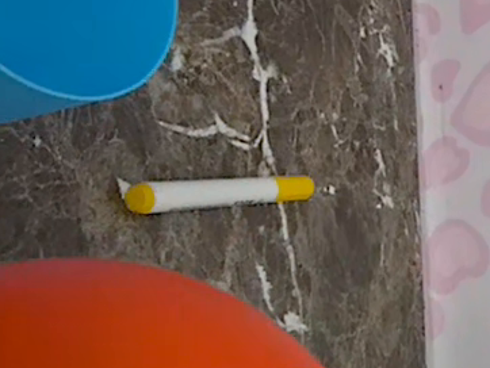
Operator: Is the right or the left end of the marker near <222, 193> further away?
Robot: the right end
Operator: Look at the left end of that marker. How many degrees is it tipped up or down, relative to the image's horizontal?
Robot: 4 degrees down
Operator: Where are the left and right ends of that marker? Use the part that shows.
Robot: <123, 199> and <314, 187>
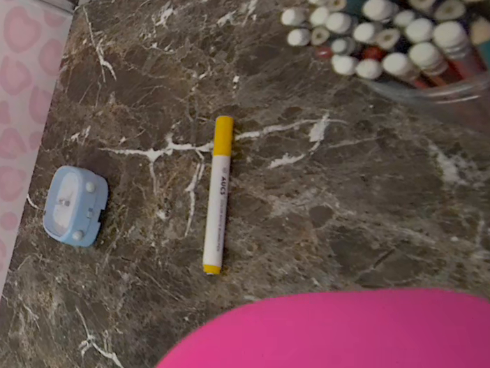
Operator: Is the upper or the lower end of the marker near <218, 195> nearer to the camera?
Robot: the lower end
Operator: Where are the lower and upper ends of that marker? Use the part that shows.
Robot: <211, 274> and <224, 116>
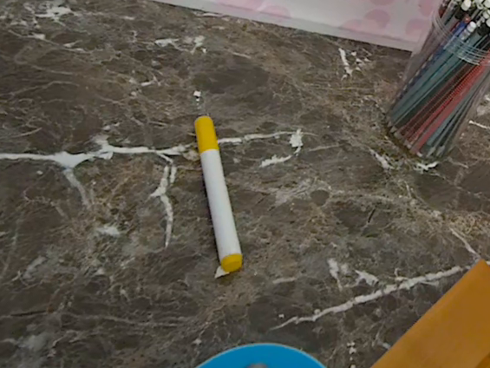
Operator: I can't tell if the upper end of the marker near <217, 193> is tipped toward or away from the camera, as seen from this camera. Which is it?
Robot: away from the camera
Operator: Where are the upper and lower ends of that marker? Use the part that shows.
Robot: <202, 116> and <232, 271>
